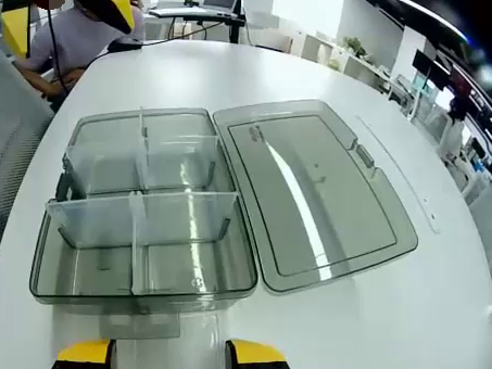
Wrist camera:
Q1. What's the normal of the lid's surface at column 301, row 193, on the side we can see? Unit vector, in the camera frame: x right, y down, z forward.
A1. x=-0.03, y=-0.64, z=-0.76

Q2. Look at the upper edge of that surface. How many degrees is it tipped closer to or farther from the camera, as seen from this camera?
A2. 39 degrees farther

